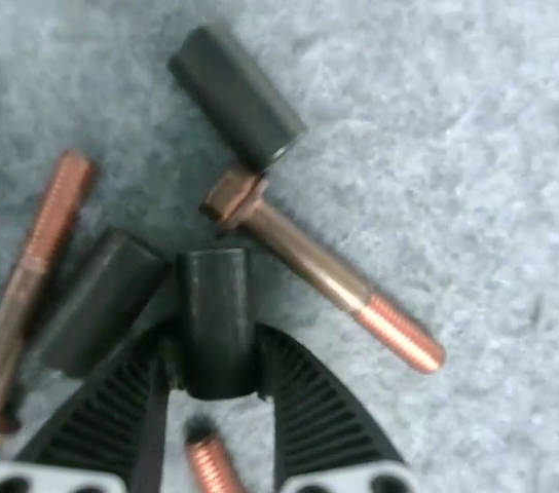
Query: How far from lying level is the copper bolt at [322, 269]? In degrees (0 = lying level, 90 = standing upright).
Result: 3°.
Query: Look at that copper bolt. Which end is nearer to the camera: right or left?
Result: The left end.
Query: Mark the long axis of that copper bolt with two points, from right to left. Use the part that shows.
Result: [439, 368] and [217, 181]
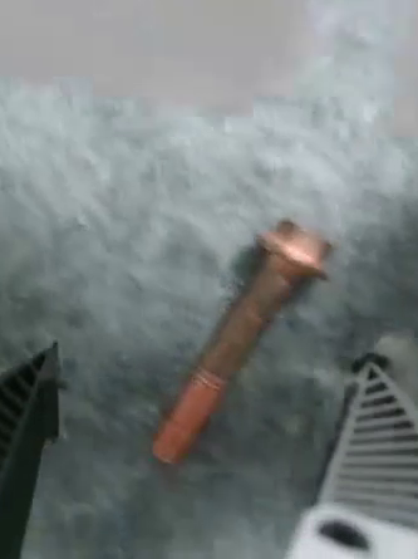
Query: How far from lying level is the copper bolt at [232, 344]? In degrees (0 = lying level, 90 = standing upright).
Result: 2°.
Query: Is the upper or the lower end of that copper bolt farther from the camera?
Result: The lower end.
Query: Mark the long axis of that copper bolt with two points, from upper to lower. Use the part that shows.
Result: [308, 230] and [158, 459]
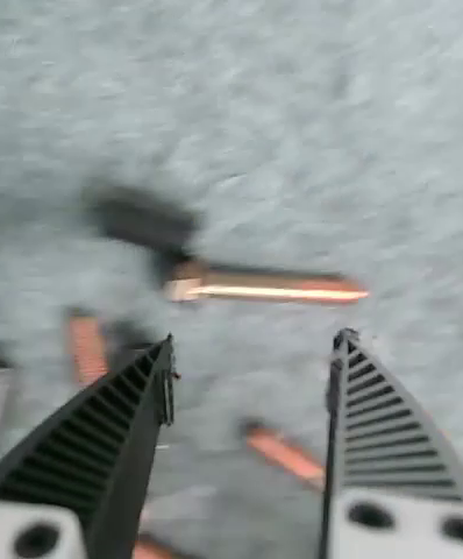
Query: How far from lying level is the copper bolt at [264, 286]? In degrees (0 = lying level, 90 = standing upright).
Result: 0°.
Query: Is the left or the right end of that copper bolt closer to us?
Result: The left end.
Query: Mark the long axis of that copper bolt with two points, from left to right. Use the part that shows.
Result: [167, 280] and [368, 292]
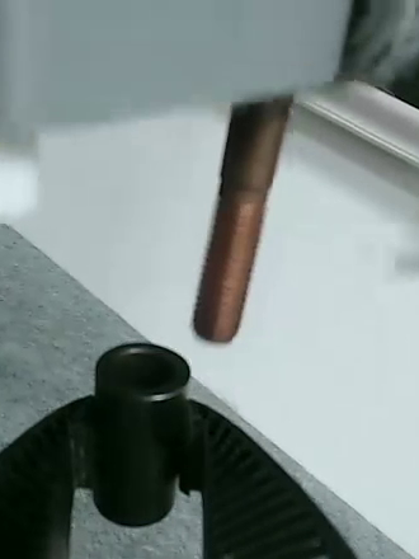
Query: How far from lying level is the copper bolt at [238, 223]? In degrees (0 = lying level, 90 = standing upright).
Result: 71°.
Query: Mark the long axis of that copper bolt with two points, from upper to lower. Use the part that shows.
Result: [266, 95] and [213, 341]
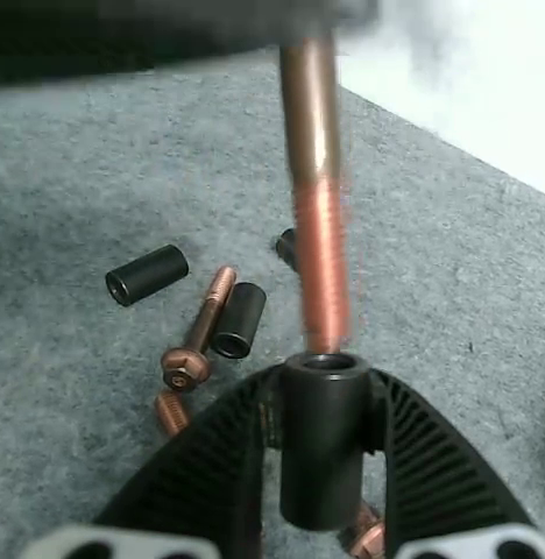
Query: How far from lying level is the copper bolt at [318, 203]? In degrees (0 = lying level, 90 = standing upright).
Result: 51°.
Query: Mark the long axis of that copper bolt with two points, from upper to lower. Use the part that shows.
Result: [305, 38] and [329, 352]
